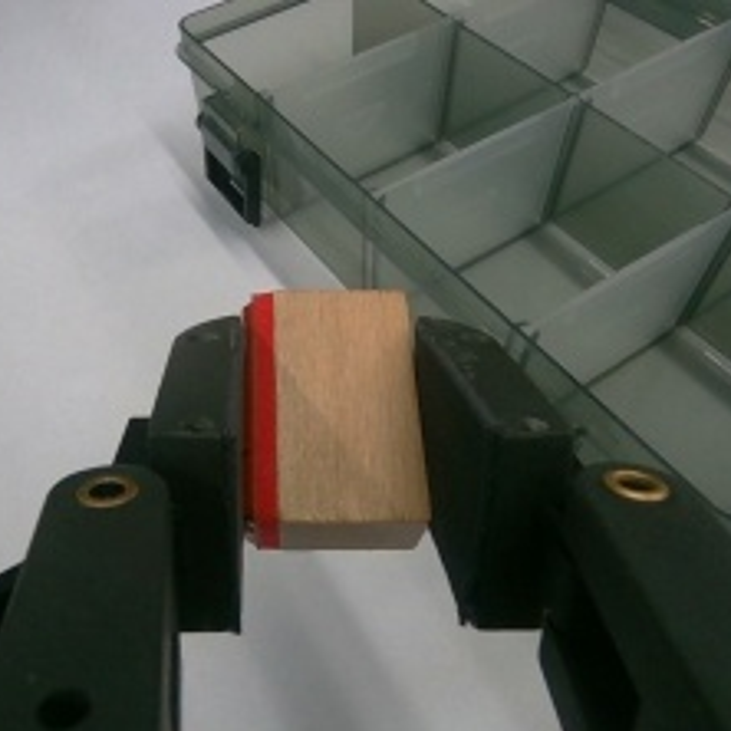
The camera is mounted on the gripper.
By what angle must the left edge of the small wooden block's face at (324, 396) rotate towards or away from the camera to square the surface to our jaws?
0°.

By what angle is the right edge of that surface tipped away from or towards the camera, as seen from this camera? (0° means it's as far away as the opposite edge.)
Away by 4°.

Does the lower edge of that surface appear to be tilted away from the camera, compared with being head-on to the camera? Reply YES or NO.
NO

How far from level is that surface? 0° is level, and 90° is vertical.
17°.

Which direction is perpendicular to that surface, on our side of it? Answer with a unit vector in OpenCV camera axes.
(0.12, -0.35, -0.93)

